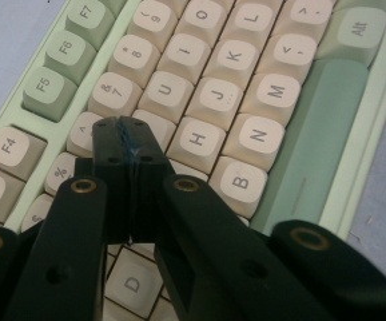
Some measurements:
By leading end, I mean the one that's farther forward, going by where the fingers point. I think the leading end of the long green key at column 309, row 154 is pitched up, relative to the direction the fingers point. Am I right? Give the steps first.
Ends: upper column 346, row 59; lower column 276, row 238
Axis, lower to upper (right, down, forward): [0.39, -0.87, 0.31]
Fingers: [-0.28, -0.30, 0.91]
Result: Yes.

